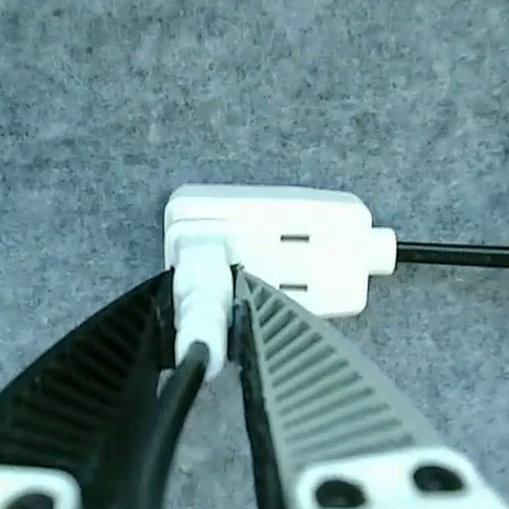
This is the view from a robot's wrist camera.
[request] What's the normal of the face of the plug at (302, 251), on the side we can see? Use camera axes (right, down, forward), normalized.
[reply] [0.06, 0.22, -0.97]
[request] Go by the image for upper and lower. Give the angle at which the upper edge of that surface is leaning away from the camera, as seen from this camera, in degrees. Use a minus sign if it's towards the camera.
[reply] -13
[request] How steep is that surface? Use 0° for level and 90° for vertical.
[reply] 5°
